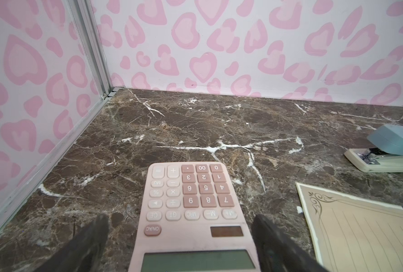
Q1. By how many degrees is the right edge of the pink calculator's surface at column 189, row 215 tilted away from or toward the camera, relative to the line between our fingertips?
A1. 1° away

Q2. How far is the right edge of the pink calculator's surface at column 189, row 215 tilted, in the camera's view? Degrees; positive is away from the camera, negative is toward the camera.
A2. 4

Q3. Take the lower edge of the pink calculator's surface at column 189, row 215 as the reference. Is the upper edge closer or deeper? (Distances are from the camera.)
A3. Deeper

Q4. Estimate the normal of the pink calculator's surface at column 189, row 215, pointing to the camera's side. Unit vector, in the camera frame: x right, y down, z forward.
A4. (0.09, -0.83, -0.55)

